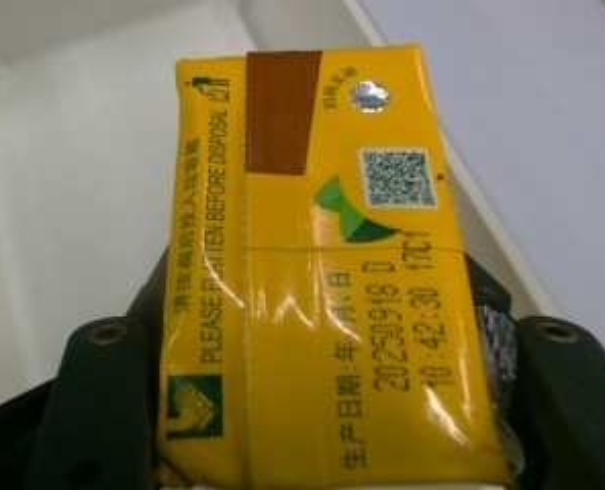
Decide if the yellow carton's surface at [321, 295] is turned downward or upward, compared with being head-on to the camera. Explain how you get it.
Normal (right, down, forward): [-0.01, -0.35, -0.94]
Result: Upward
